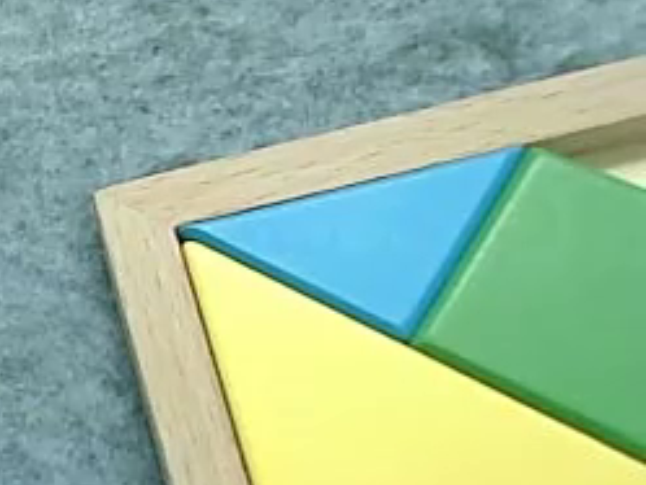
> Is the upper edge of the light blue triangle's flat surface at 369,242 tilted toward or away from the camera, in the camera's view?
away from the camera
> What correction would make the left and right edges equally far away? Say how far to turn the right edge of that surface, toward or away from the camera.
turn it toward the camera by 8 degrees
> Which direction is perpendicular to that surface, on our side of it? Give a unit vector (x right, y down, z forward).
(0.10, -0.45, -0.89)
